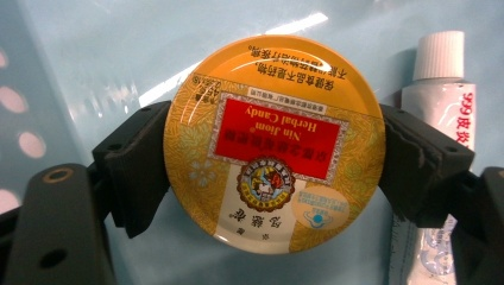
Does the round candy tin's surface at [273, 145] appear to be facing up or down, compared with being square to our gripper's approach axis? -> Up.
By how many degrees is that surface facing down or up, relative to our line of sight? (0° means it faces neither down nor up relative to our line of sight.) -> Down by 8 degrees.
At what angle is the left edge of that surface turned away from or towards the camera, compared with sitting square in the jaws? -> Away by 1 degree.
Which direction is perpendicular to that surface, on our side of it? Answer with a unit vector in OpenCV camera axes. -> x=-0.01, y=0.12, z=-0.99
